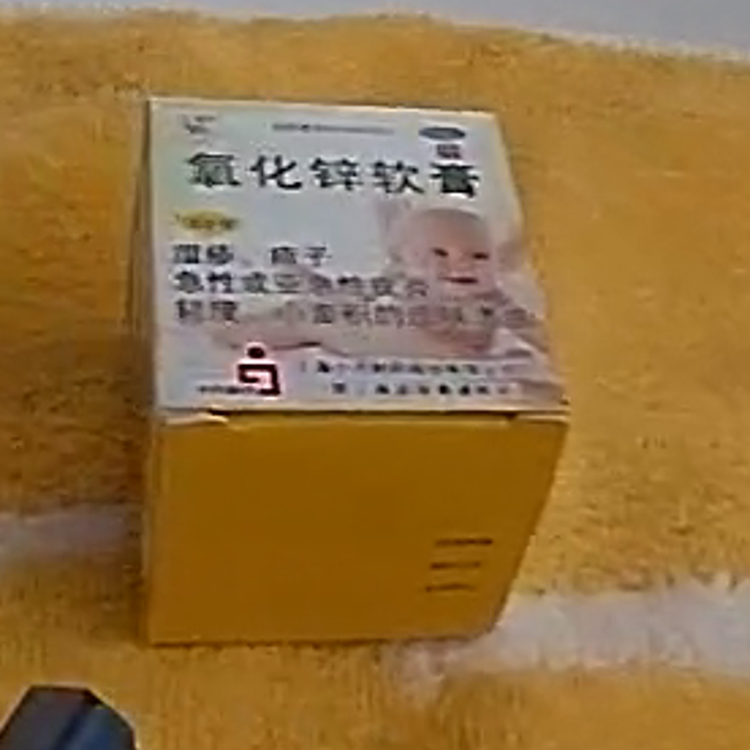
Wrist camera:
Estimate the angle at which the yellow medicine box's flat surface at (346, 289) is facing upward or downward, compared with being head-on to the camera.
Up by 44°

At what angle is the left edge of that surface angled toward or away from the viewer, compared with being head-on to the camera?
Toward by 11°

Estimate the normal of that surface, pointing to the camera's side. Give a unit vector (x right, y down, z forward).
[0.15, -0.65, -0.74]

